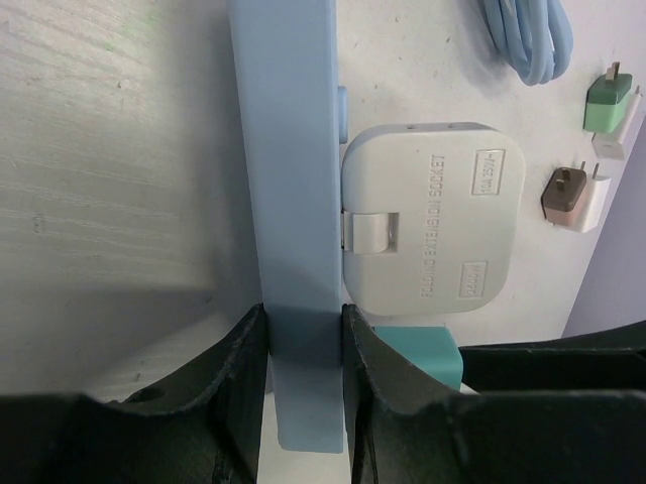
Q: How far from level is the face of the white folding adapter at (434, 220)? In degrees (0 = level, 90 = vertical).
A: 40 degrees
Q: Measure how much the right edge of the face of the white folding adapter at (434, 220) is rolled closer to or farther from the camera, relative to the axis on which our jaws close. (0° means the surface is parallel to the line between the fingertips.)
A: Farther from the camera by 2 degrees
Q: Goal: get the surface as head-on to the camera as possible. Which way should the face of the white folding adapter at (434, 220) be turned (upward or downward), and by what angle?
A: Turn it upward by 22 degrees
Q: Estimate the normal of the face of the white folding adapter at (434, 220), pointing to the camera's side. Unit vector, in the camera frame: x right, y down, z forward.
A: x=0.03, y=0.41, z=-0.91
